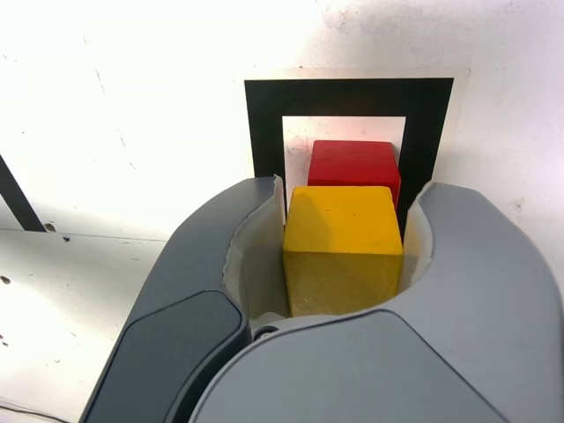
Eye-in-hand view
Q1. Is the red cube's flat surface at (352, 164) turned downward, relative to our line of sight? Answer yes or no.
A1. No.

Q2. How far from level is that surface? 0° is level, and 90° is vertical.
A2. 89°.

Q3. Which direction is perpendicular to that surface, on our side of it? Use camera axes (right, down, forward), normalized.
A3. (-0.05, -0.80, -0.59)

